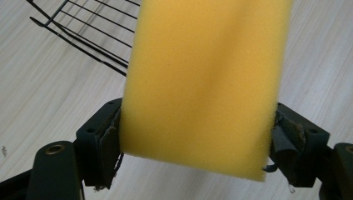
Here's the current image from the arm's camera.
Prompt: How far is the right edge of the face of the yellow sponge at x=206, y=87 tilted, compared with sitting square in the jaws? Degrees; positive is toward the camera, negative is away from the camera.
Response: 7

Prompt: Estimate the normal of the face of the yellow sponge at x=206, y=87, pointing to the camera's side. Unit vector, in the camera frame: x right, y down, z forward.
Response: (-0.12, 0.02, -0.99)

